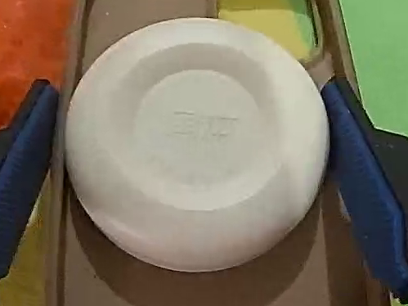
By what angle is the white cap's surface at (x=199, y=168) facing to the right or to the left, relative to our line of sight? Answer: 2 degrees to the right
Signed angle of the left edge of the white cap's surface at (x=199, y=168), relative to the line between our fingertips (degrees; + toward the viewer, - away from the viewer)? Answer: 0
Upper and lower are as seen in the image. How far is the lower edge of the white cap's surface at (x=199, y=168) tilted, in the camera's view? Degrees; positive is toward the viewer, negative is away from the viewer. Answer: 16
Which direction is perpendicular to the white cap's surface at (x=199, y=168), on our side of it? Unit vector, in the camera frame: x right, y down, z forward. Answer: (0.04, -0.31, -0.95)
